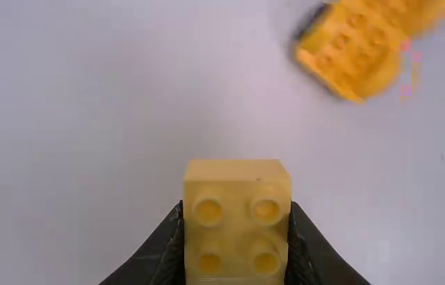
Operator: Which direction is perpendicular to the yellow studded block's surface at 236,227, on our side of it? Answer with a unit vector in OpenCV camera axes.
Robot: x=-0.03, y=0.12, z=-0.99
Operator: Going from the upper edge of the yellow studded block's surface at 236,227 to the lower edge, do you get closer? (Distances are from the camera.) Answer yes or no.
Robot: No
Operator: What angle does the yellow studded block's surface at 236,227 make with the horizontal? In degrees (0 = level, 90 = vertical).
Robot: 7°
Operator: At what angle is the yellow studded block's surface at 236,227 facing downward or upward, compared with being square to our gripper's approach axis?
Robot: 24° up
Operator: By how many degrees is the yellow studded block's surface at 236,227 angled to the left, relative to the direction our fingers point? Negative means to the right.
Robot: 1
